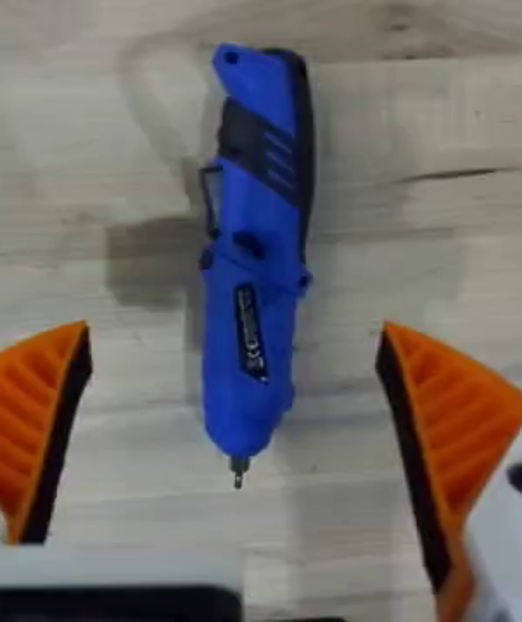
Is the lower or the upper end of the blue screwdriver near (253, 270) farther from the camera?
lower

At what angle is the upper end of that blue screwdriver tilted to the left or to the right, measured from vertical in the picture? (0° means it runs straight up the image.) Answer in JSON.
{"direction": "right", "degrees": 3}

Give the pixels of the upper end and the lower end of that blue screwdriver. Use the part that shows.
(265, 45) and (241, 488)

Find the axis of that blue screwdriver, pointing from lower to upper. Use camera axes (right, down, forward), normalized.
(0.06, -0.97, -0.24)

